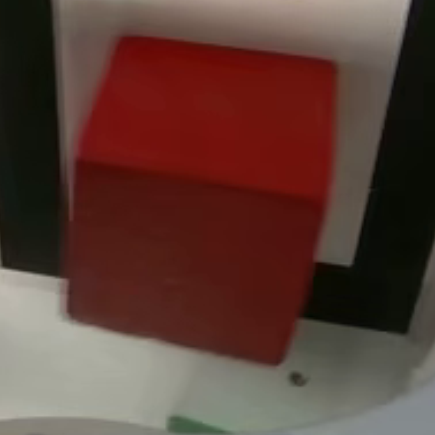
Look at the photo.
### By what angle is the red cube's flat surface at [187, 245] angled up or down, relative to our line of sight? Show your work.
Normal (right, down, forward): [-0.12, 0.65, -0.75]
Result: 43 deg down

